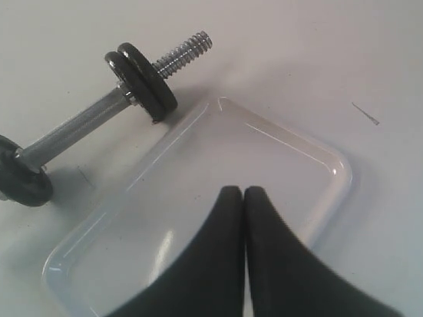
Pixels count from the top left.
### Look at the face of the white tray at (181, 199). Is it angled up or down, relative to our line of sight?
up

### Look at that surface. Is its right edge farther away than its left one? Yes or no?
no

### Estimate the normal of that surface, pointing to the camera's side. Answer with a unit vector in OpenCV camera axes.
(-0.23, -0.52, -0.82)

